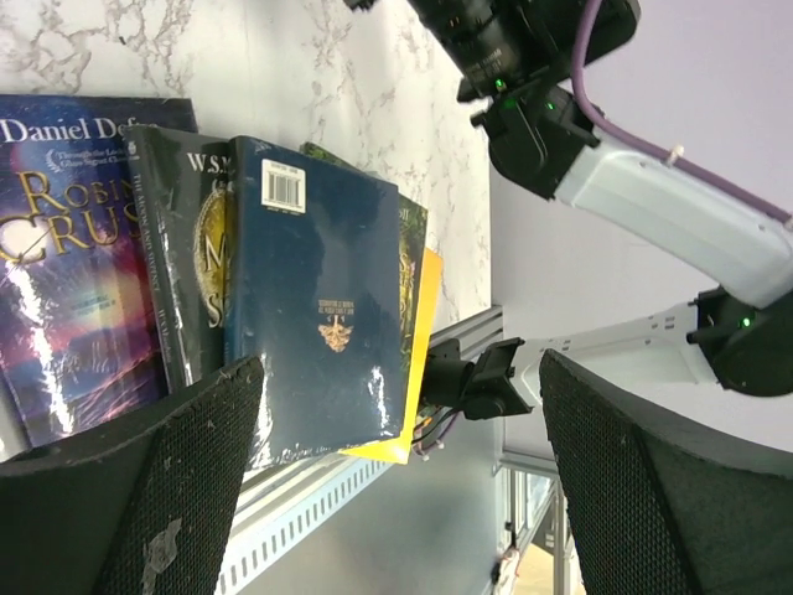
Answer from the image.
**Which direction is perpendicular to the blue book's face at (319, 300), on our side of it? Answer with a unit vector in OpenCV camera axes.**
x=0.73, y=-0.06, z=-0.68

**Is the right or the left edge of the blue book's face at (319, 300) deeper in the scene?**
Right.

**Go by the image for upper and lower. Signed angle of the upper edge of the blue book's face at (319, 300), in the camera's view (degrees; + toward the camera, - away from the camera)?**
-4

